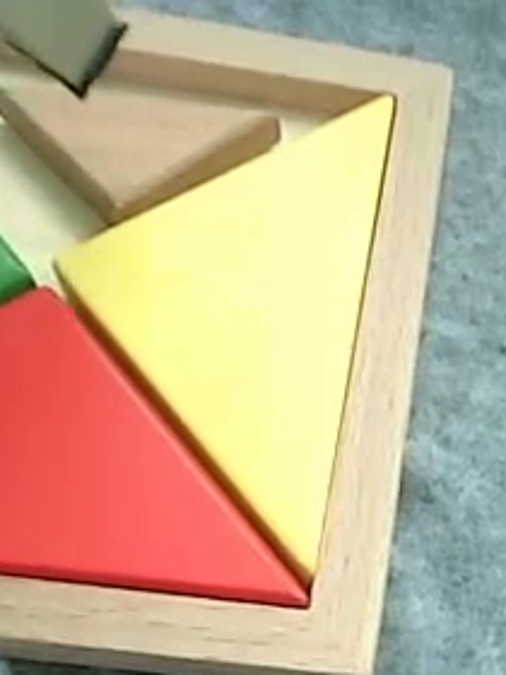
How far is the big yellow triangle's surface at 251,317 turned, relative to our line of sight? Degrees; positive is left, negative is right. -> 4
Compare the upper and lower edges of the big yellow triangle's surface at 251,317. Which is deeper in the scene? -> The upper edge.
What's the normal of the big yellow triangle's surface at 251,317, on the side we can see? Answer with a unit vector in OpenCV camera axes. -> (-0.06, -0.56, -0.82)
